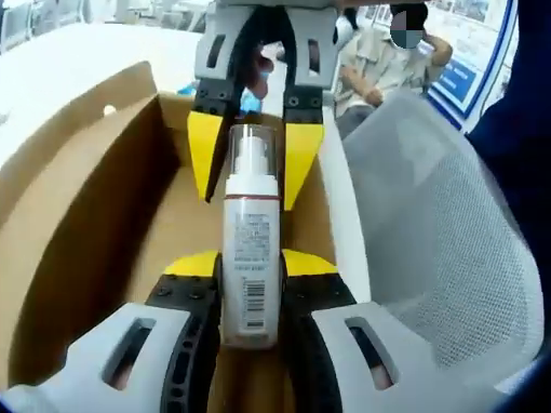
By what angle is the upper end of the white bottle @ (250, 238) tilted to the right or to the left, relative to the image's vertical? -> 0 degrees
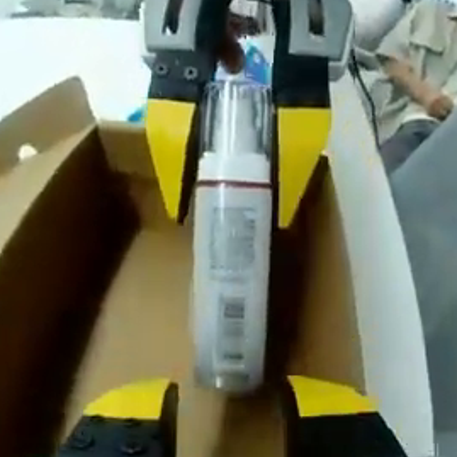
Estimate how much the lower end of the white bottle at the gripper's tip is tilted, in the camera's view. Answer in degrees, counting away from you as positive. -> -1
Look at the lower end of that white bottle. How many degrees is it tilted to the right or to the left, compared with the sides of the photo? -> 2 degrees left
